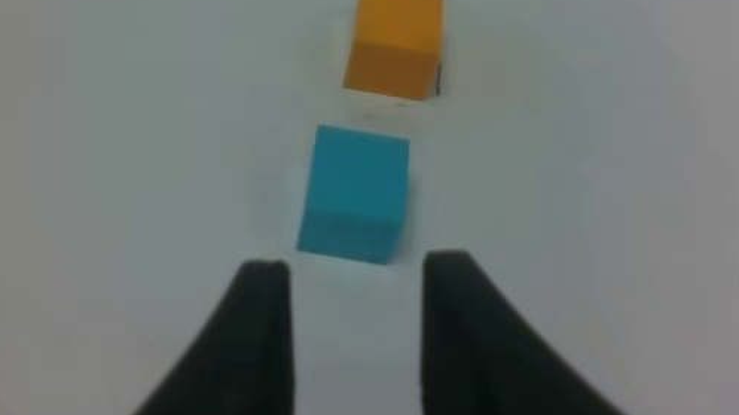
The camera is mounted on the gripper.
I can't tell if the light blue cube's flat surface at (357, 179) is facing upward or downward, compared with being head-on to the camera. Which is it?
up

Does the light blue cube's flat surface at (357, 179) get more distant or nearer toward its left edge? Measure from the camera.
nearer

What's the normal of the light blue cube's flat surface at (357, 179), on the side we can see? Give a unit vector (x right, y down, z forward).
(0.16, -0.41, -0.90)

